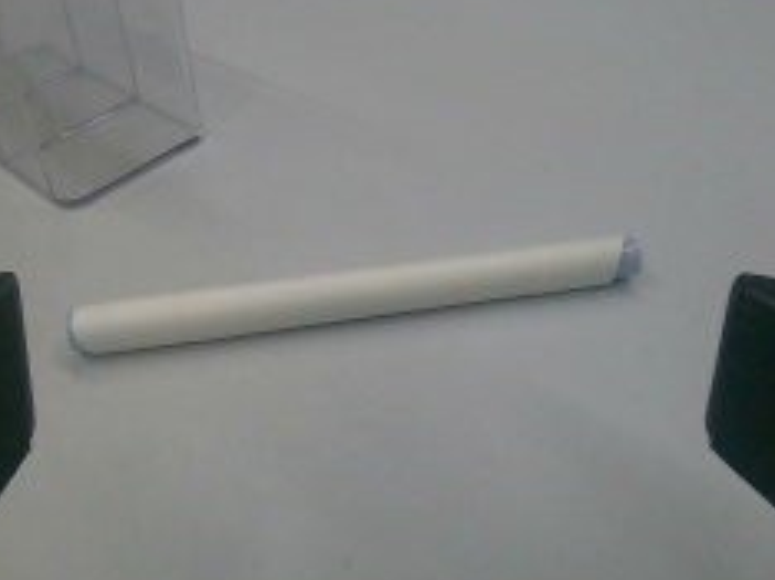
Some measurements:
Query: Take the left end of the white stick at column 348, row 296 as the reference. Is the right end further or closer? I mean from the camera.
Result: Further
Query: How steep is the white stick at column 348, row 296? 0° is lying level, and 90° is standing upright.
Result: 0 deg
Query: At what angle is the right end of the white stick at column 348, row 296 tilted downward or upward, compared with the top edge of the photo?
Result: 7 deg upward
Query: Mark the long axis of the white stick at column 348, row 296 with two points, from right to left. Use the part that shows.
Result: column 641, row 258 and column 70, row 332
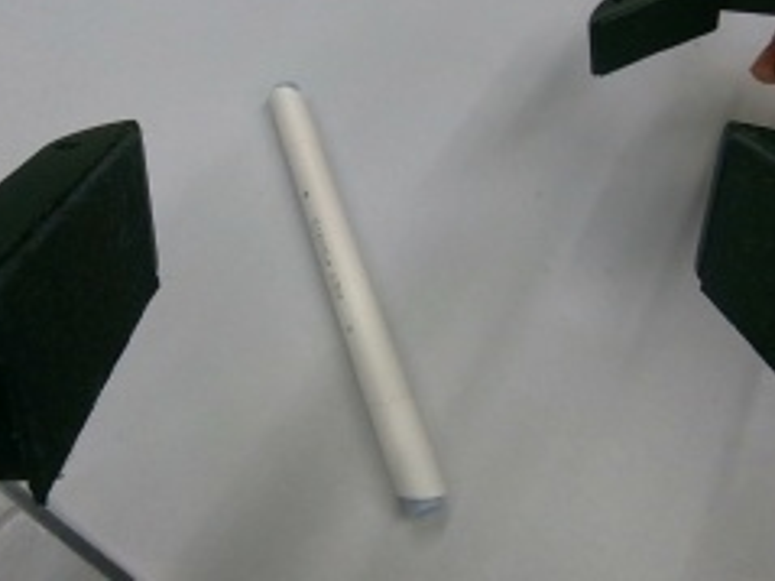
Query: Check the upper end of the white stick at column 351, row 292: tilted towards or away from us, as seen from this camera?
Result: Away from us
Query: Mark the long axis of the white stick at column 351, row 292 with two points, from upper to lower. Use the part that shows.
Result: column 281, row 85 and column 428, row 513
